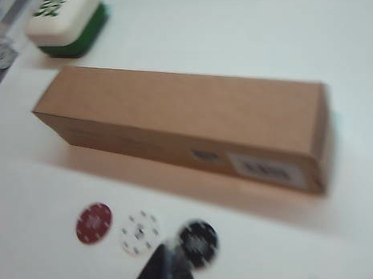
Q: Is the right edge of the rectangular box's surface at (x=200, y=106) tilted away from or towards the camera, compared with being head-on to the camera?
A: towards
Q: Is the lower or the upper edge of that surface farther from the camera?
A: upper
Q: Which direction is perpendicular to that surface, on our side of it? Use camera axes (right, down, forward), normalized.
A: (-0.37, -0.48, -0.80)
